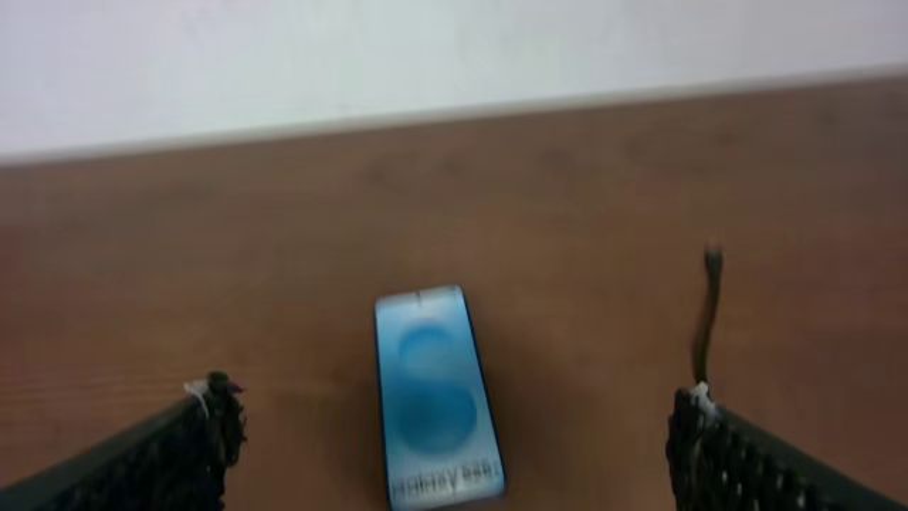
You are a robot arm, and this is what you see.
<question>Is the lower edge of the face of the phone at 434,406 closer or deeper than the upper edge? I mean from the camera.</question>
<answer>closer</answer>
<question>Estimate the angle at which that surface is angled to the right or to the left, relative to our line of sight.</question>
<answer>5 deg to the left</answer>
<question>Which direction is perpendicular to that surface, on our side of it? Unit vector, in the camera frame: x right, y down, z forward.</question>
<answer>(-0.05, -0.63, -0.77)</answer>
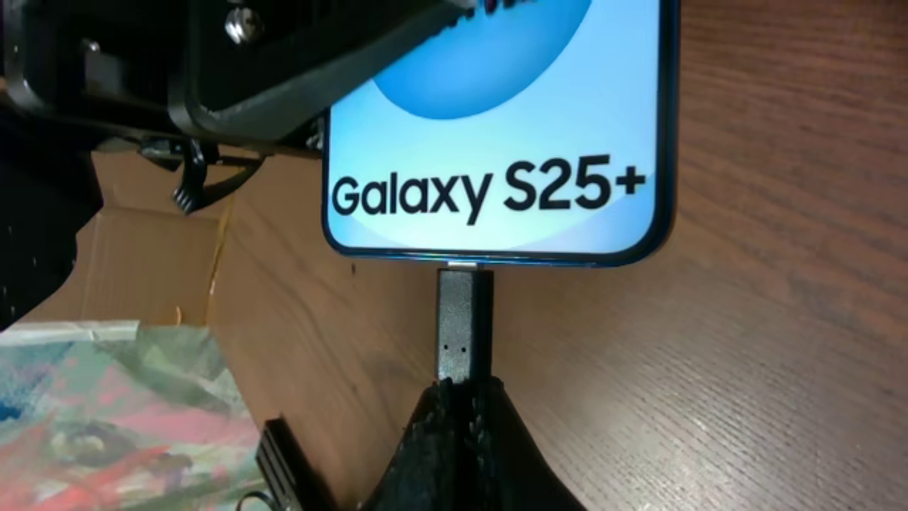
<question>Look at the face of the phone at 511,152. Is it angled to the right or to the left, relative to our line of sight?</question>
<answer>to the left</answer>
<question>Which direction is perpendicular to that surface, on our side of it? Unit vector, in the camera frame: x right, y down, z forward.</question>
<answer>(-0.46, 0.01, -0.89)</answer>
